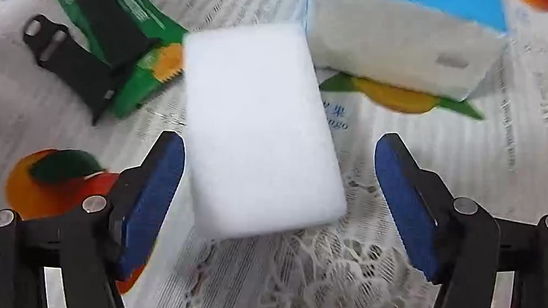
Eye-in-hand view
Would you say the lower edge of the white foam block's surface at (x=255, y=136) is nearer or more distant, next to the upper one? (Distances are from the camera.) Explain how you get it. Normal (right, down, forward): [0.01, -0.21, -0.98]
Result: nearer
